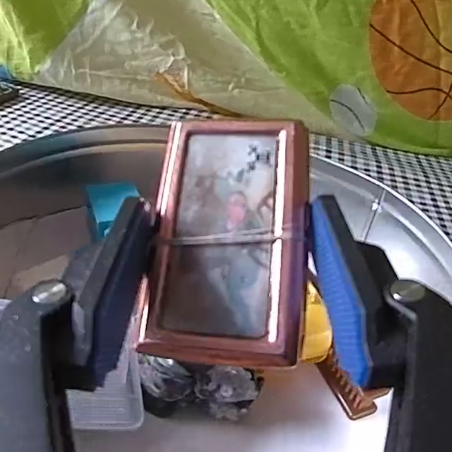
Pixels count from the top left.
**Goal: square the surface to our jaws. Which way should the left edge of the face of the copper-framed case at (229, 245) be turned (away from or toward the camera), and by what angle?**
Turn it toward the camera by 6°

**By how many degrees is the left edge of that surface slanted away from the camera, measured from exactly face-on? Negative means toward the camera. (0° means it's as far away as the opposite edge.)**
6

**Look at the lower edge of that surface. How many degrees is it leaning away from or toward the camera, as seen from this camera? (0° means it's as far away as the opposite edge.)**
Toward the camera by 18°

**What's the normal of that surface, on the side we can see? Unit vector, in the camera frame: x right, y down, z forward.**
[-0.10, -0.35, -0.93]

